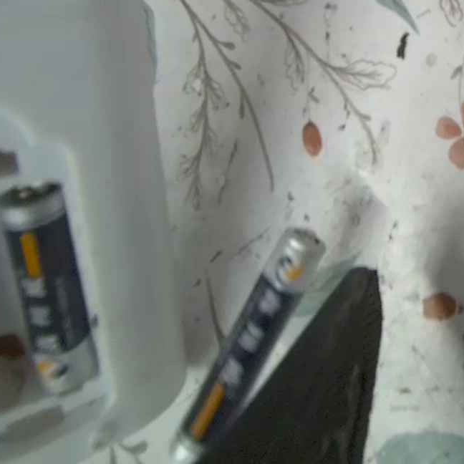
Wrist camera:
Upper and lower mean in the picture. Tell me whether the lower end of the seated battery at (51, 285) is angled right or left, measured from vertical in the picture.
Right
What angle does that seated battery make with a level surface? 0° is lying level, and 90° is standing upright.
25 degrees
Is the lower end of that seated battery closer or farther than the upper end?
Farther
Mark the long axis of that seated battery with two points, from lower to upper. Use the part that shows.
(74, 393) and (29, 183)
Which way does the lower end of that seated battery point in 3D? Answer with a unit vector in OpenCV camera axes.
x=0.12, y=0.76, z=0.64
